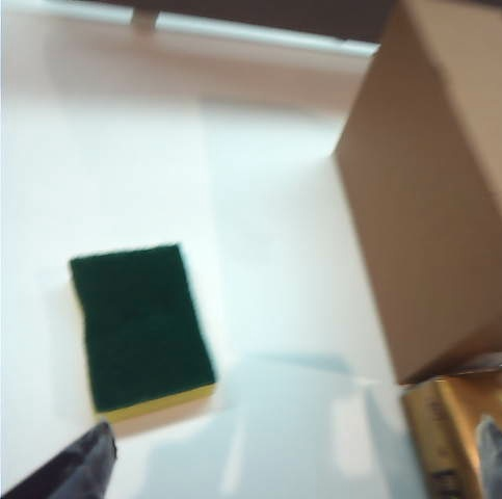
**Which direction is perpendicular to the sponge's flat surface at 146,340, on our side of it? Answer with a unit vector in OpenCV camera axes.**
(0.21, -0.51, -0.83)

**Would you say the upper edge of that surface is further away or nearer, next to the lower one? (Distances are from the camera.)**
Further away.

